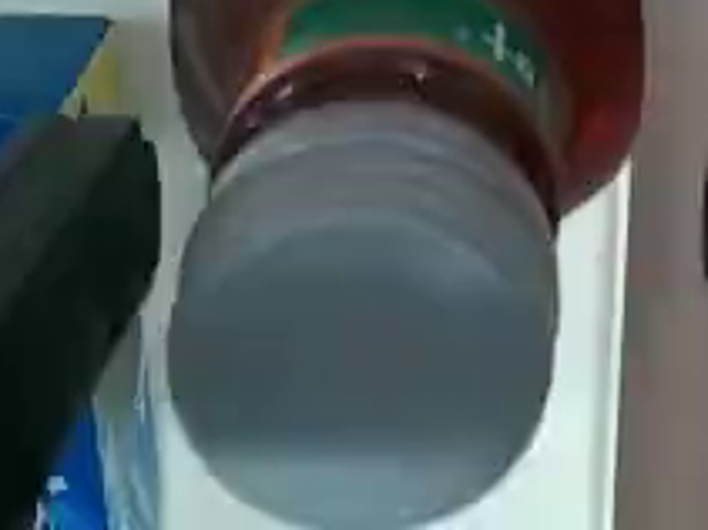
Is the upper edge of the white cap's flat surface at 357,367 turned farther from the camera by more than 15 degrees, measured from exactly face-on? no
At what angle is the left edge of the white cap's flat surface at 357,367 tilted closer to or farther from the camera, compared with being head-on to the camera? farther from the camera by 6 degrees
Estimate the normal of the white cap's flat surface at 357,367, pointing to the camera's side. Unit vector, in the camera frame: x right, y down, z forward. [-0.10, 0.52, -0.85]
